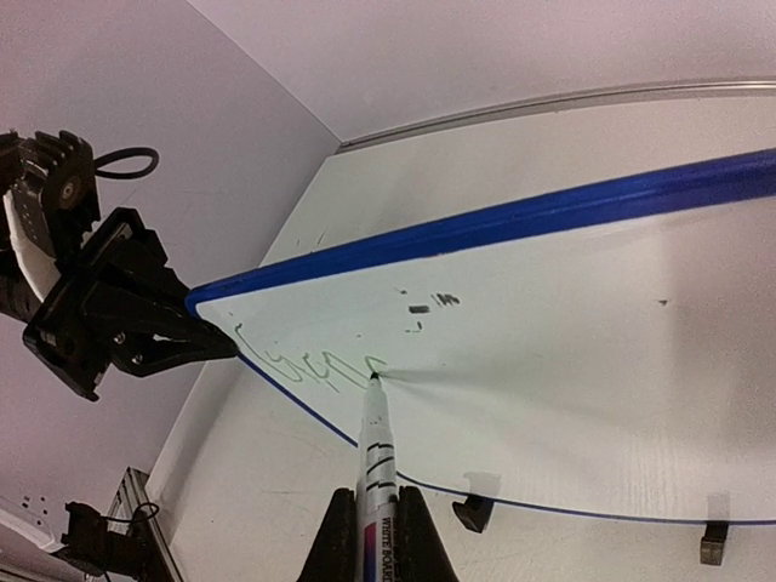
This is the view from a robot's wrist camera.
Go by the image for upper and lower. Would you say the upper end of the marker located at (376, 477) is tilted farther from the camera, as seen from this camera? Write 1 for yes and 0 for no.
1
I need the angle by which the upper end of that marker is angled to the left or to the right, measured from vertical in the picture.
0 deg
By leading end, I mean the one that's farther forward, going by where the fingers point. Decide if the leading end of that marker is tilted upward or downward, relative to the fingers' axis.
down
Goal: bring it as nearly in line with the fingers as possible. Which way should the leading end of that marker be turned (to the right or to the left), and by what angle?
0 deg
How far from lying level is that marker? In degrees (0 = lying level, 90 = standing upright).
25 deg
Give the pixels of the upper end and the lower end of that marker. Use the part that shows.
(375, 374) and (377, 581)
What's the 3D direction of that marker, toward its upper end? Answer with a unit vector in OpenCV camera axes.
[-0.03, -0.29, 0.96]
